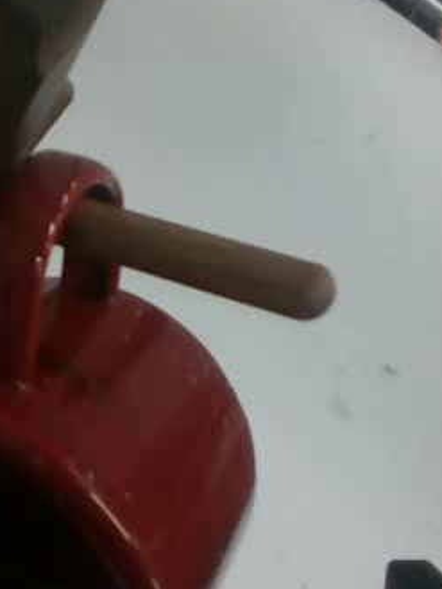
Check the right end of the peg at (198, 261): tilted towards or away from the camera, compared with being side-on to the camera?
towards
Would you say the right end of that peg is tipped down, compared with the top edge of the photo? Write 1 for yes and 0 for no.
1
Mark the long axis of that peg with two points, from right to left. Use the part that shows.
(333, 304) and (69, 220)
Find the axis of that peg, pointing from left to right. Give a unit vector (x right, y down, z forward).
x=0.87, y=0.31, z=-0.39
